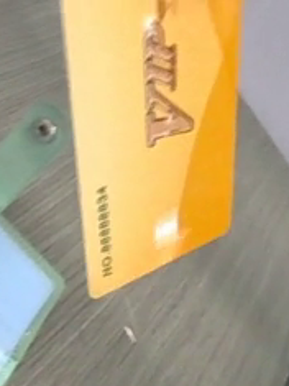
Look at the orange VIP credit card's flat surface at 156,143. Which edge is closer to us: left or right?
left
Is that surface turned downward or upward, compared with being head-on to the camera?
down
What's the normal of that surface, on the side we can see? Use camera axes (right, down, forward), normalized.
(0.66, 0.28, -0.70)
